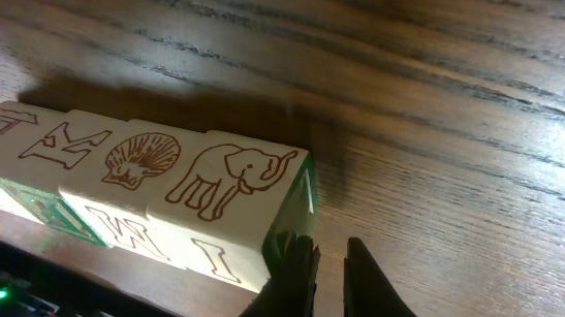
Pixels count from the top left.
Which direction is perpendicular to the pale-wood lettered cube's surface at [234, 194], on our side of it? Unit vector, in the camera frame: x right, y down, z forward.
(-0.21, -0.59, -0.78)
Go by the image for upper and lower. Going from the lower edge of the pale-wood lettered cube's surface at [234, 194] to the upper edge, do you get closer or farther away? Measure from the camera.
farther away
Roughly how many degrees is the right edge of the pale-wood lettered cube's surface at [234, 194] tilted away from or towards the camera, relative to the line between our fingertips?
6 degrees towards the camera
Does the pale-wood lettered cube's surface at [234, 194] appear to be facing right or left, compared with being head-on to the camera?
left
